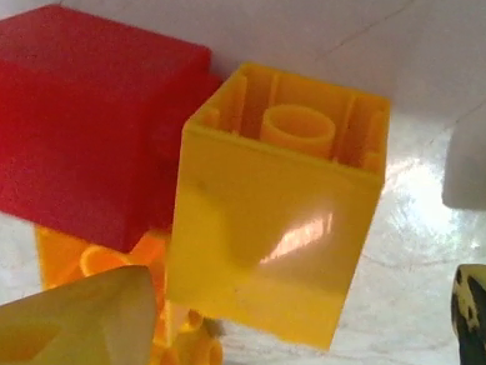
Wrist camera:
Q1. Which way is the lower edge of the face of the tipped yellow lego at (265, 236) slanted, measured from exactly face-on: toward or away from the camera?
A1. Away from the camera

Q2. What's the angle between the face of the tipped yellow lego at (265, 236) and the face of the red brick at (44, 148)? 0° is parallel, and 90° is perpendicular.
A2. 2°

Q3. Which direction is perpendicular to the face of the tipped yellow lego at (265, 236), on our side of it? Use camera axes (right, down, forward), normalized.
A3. (-0.27, 0.54, -0.80)

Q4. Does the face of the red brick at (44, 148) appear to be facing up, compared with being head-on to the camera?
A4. Nope

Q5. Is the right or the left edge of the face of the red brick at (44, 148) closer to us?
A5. The right edge

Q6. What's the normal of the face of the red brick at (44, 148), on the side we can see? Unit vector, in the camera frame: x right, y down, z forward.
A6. (-0.28, 0.51, -0.81)

